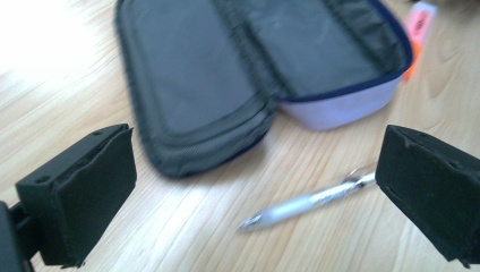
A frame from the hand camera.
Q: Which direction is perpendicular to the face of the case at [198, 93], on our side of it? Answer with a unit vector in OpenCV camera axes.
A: x=-0.19, y=-0.35, z=-0.92
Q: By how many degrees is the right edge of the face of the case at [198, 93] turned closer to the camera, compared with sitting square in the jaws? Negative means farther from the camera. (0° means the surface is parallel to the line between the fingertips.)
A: 11
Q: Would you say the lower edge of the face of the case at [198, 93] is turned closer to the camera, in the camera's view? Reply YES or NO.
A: YES
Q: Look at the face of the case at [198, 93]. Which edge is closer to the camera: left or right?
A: The right edge
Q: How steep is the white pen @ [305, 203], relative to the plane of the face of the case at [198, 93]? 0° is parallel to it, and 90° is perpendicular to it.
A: 17°
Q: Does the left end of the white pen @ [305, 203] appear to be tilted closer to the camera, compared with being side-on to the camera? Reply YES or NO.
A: YES
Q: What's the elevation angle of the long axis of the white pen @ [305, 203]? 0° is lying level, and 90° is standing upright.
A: 2°
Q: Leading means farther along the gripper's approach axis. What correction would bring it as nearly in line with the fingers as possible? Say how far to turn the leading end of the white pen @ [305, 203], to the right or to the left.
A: Turn it 72° to the left
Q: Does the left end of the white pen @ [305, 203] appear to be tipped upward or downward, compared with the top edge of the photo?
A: Downward
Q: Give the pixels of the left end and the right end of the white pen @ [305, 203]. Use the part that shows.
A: [239, 228] and [376, 175]
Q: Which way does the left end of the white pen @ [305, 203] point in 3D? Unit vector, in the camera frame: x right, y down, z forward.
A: x=-0.93, y=0.27, z=-0.23
